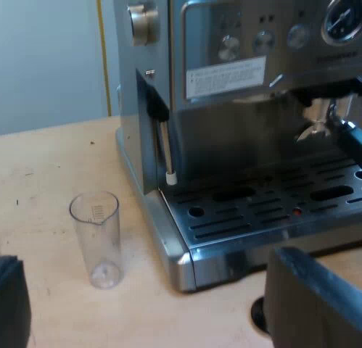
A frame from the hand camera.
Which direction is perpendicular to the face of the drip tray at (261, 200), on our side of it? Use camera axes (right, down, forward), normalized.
x=0.00, y=-0.80, z=-0.60
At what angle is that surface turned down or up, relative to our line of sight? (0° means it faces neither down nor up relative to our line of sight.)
Up by 50 degrees
